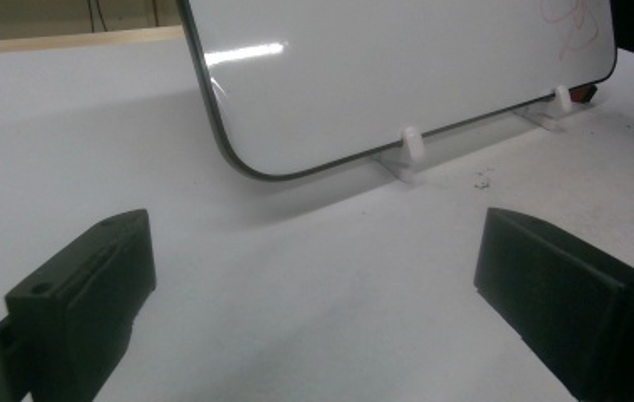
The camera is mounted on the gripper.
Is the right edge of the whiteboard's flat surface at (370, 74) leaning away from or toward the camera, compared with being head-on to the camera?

away from the camera

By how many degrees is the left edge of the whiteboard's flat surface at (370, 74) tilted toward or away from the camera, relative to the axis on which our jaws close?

toward the camera by 25°

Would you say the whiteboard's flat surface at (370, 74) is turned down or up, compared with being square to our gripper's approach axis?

up

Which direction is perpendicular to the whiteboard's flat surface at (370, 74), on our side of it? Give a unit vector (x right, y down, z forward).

(0.51, -0.01, -0.86)

